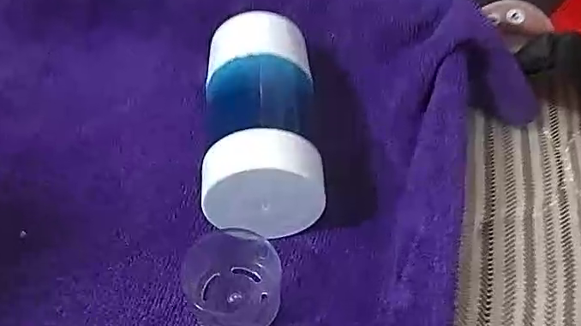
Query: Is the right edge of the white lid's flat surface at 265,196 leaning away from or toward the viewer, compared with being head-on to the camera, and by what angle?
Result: 0°
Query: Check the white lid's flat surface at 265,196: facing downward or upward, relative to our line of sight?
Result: Down
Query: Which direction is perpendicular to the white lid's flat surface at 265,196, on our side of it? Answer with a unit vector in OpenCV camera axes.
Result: (0.03, 0.72, -0.70)
